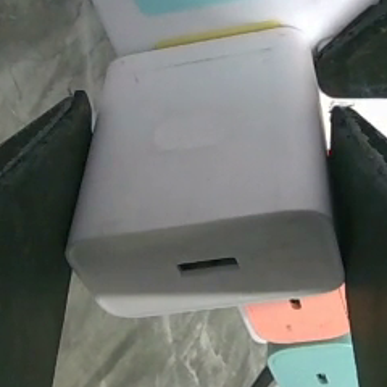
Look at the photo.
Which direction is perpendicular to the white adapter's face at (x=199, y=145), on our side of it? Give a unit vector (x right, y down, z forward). [-0.23, -0.58, -0.78]
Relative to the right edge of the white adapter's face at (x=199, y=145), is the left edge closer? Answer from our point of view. no
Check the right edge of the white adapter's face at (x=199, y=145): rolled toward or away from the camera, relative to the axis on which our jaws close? toward
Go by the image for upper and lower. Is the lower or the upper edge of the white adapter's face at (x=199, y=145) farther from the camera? upper
